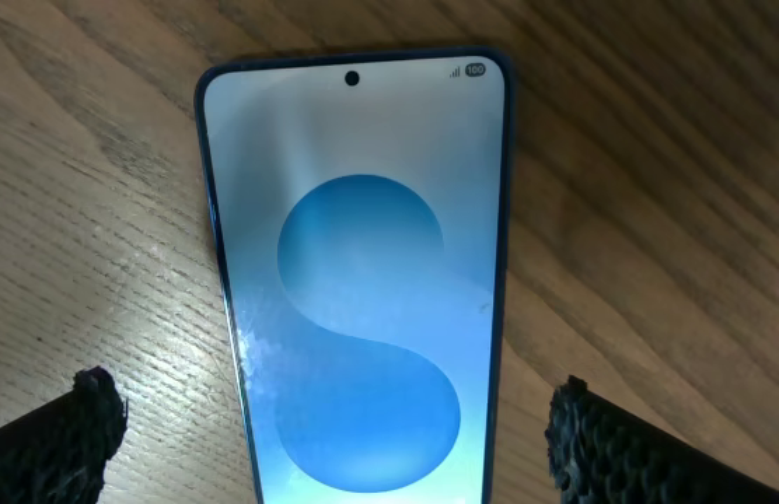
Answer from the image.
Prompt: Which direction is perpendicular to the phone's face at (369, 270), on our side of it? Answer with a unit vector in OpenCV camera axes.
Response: [0.09, 0.32, -0.94]

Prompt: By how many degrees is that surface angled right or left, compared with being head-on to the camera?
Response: right by 3 deg

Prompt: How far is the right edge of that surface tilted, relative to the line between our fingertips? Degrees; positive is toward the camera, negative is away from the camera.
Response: 1

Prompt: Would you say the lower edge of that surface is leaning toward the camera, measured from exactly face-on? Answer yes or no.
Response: no

